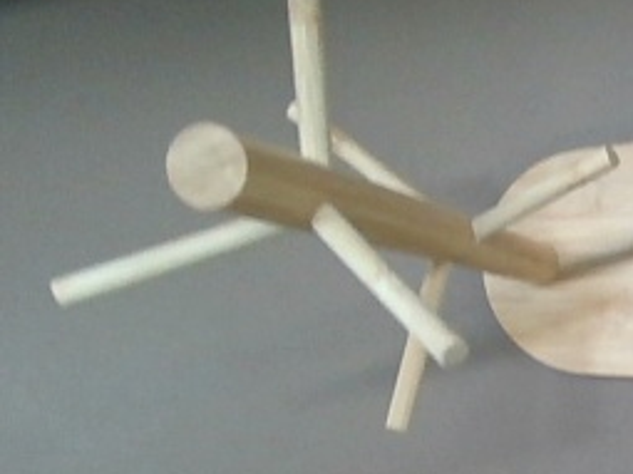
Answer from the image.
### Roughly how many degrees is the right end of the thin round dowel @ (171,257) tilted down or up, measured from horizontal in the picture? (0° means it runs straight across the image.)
19° up.

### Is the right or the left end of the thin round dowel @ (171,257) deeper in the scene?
Left.

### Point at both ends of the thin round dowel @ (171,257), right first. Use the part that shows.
(275,221) and (56,296)

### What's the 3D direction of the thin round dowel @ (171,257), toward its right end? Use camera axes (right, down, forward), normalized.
x=0.91, y=-0.38, z=-0.18

